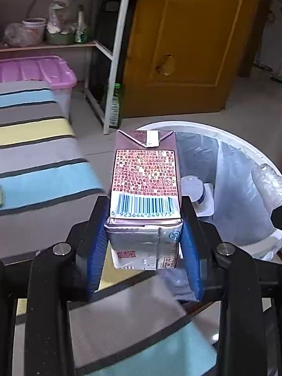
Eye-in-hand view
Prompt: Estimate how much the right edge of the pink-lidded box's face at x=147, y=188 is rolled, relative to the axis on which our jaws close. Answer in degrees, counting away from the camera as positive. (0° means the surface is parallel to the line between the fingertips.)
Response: 1

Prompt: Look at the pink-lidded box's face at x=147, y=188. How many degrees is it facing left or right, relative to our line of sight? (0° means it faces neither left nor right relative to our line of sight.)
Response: Right by 3 degrees

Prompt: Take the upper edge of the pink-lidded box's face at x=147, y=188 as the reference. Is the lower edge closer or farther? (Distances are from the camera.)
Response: Closer

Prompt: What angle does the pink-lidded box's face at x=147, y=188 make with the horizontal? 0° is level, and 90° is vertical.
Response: 12 degrees

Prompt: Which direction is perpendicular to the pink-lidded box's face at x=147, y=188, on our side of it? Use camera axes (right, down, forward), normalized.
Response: [0.03, -0.58, -0.81]

